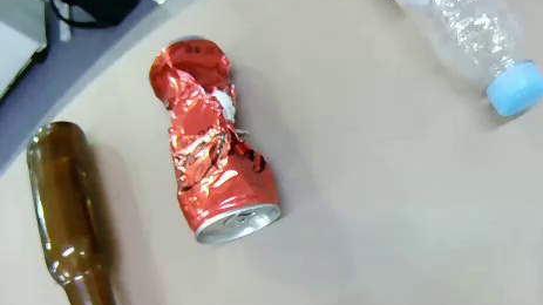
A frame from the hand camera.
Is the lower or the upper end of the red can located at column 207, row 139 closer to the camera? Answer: Lower.
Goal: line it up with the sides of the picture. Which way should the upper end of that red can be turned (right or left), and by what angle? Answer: Turn it 16° right.
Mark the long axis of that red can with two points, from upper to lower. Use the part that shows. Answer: column 181, row 40 and column 239, row 237
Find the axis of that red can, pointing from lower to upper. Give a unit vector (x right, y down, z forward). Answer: x=-0.32, y=-0.85, z=0.41
